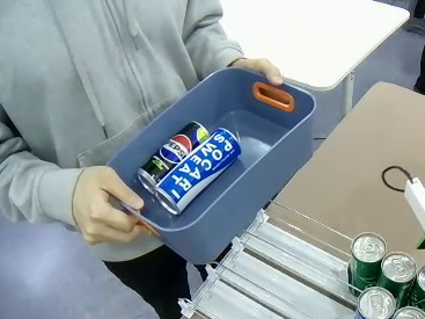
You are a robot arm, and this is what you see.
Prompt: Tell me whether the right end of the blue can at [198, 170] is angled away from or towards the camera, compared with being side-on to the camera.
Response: Away.

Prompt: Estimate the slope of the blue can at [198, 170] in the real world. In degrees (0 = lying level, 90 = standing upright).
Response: 1 degree.

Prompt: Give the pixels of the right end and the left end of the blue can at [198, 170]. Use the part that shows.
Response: [235, 136] and [162, 205]

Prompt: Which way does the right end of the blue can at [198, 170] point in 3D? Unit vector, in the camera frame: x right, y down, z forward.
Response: x=0.68, y=-0.62, z=0.40

